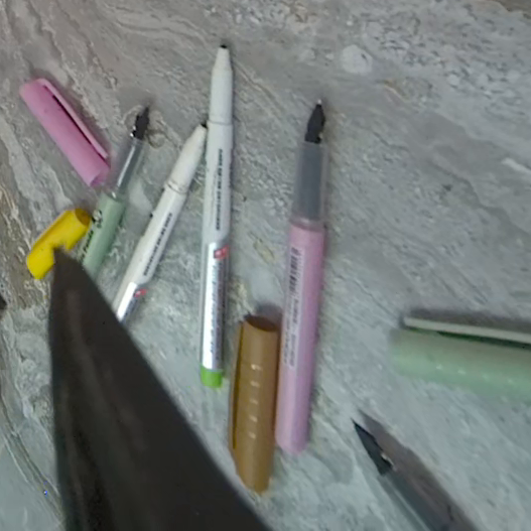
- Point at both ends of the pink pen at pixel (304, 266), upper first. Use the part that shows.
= (316, 102) and (291, 453)
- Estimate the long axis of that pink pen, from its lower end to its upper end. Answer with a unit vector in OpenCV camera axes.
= x=0.17, y=-0.93, z=-0.32
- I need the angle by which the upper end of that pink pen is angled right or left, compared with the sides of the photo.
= Right by 4°.
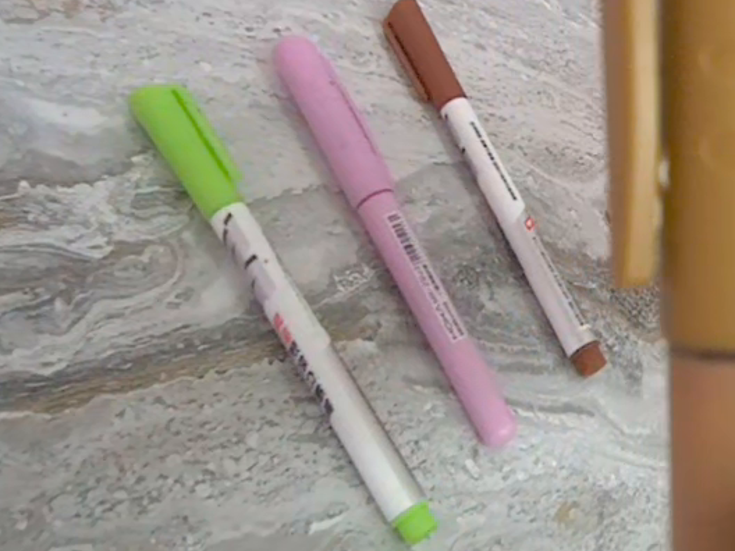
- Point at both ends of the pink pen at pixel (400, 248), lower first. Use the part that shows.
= (505, 445) and (287, 37)
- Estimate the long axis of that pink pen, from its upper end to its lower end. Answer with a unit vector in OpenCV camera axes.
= x=0.44, y=0.83, z=-0.36
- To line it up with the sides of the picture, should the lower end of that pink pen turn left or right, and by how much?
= Turn it left by 28°.
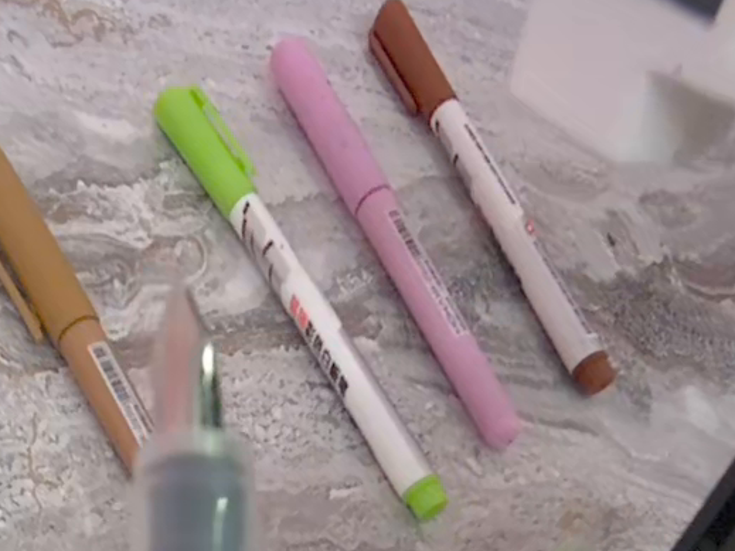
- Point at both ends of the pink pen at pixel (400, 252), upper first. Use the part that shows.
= (278, 41) and (509, 442)
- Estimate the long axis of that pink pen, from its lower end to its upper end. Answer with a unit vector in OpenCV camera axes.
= x=-0.49, y=-0.73, z=0.48
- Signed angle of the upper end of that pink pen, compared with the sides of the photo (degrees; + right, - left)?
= -30
